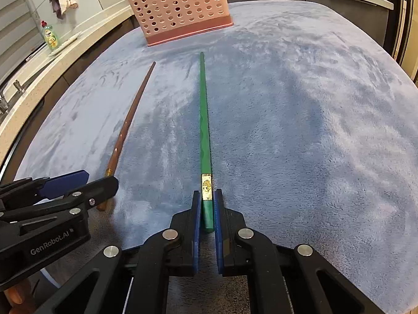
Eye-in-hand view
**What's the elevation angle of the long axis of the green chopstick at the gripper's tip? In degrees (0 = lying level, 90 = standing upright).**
1 degree.

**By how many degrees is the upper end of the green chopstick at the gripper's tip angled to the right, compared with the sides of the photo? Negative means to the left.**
-2

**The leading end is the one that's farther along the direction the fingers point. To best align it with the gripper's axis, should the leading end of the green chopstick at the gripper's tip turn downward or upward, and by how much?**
Turn it 37 degrees downward.

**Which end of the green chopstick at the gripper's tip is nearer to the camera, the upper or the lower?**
The lower end.

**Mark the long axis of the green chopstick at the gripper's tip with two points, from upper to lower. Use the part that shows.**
(x=201, y=52) and (x=208, y=232)

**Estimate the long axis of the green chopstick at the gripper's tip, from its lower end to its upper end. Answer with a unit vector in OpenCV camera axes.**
(-0.04, -0.81, 0.59)

